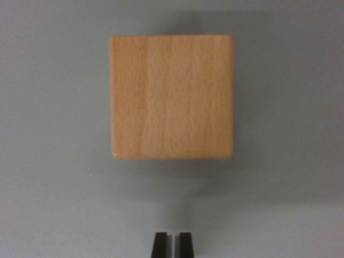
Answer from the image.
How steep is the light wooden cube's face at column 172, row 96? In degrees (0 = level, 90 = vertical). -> 1 degree
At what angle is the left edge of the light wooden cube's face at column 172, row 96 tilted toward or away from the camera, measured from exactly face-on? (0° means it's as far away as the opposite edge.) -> 0 degrees
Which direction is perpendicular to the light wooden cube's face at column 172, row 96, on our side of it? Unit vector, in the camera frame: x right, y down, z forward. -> [0.00, 0.03, -1.00]
